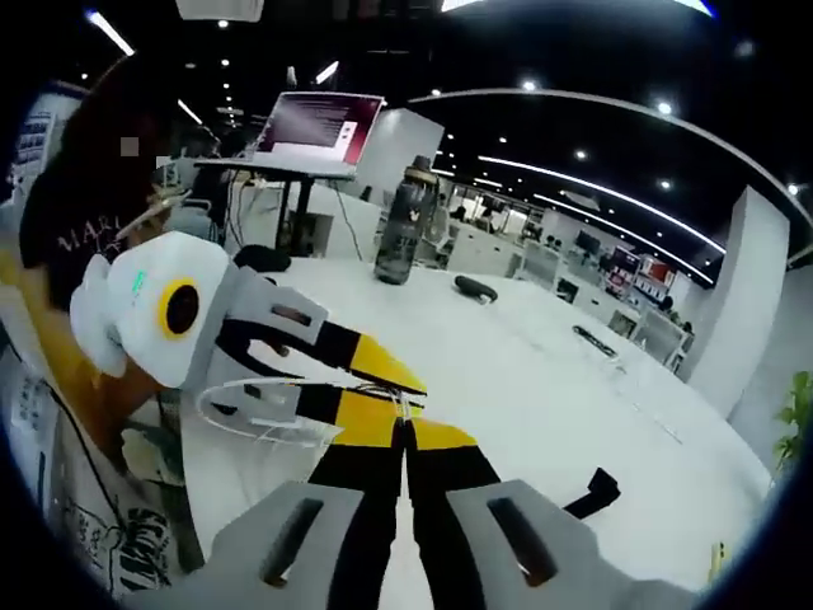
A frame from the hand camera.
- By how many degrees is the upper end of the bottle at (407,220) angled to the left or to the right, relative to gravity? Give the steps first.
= Ends: upper (428,158); lower (387,282)
Axis, lower to upper (right, down, forward): (0.31, -0.90, -0.31)
Up: (0.30, -0.88, -0.37)
Result: 1° to the right
